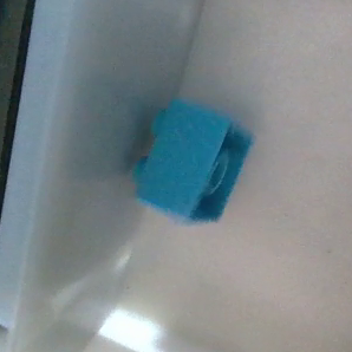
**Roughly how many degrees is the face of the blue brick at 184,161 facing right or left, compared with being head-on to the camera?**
Left by 11 degrees.

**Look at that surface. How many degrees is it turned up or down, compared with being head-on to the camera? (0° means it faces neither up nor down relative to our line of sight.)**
Down by 2 degrees.

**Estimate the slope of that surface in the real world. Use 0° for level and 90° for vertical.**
10 degrees.

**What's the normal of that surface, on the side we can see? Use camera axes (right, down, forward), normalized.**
[-0.21, 0.07, -0.98]

